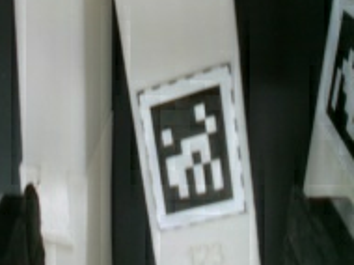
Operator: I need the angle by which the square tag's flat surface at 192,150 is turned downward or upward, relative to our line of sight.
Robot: down by 26°
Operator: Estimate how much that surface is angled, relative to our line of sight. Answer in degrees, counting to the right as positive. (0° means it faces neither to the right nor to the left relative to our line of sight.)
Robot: -1
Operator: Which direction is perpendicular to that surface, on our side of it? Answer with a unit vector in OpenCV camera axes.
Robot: [-0.06, 0.41, -0.91]
